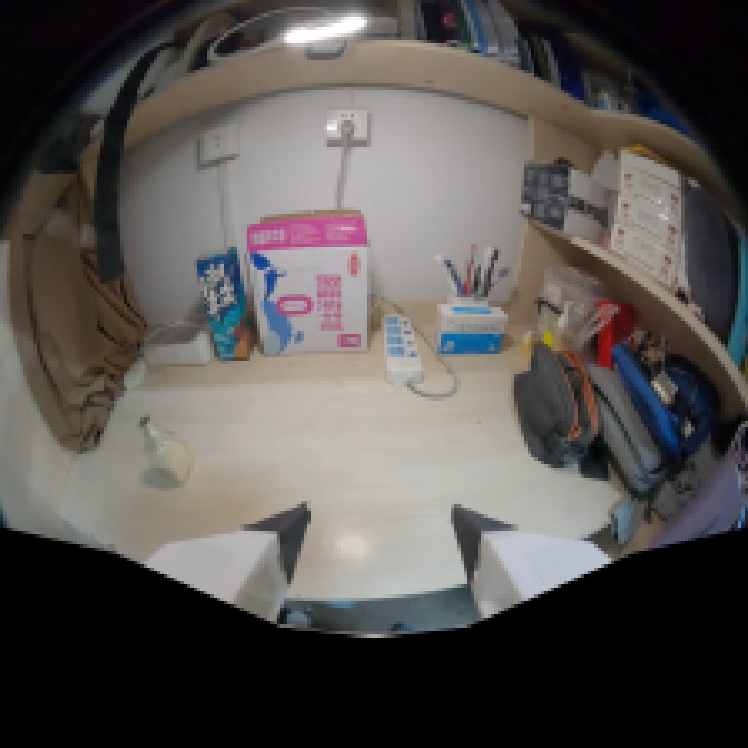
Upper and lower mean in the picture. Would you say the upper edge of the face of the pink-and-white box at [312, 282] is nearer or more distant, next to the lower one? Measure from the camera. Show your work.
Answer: Normal (right, down, forward): (0.09, 0.62, -0.78)
Result: nearer
